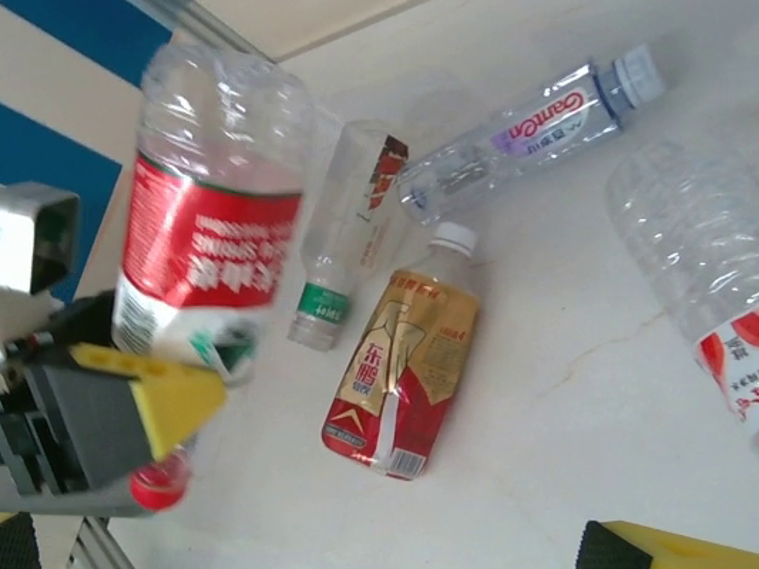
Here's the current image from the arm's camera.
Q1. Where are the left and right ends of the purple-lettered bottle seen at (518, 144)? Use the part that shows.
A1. (403, 205) and (658, 68)

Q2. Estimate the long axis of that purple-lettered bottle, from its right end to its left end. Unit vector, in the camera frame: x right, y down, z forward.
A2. (-0.73, 0.31, 0.61)

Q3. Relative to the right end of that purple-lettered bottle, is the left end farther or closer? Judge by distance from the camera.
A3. Farther

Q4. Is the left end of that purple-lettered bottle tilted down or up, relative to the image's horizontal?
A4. Down

